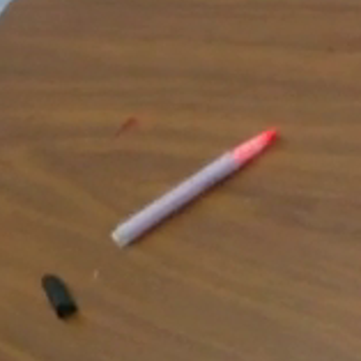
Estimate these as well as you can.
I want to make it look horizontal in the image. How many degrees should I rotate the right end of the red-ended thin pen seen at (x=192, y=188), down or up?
Turn it 34° down.
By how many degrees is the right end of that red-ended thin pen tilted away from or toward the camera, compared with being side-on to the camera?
3° away.
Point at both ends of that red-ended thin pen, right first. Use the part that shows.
(x=276, y=131) and (x=114, y=240)
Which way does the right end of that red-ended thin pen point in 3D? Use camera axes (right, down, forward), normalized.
x=0.80, y=-0.60, z=0.05
